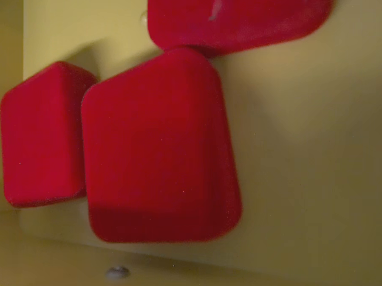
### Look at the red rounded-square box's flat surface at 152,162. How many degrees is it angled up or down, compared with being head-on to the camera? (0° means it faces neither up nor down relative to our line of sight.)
5° down

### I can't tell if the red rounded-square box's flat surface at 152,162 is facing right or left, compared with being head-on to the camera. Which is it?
left

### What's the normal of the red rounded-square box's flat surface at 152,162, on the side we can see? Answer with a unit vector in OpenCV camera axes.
[-0.39, 0.02, -0.92]

